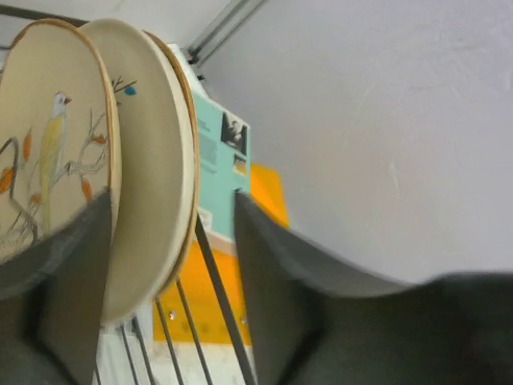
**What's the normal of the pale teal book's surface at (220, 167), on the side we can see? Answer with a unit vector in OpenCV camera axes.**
(0.70, -0.41, -0.59)

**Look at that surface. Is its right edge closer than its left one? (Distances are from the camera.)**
No

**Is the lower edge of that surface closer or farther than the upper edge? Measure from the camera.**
Closer

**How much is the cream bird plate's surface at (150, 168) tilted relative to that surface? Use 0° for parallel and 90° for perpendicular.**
71°

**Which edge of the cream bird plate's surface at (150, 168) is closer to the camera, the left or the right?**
Right

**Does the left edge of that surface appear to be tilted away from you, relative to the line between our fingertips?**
Yes

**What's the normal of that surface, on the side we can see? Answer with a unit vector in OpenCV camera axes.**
(-0.34, -0.02, -0.94)

